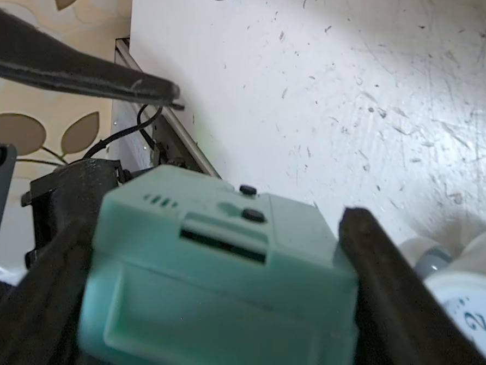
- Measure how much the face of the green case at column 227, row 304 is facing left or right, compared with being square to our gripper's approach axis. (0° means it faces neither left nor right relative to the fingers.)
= Left by 4 degrees.
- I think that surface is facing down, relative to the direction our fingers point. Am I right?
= No.
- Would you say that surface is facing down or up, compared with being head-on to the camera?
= Down.
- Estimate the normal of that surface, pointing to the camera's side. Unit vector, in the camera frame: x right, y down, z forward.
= (0.03, 0.20, -0.98)
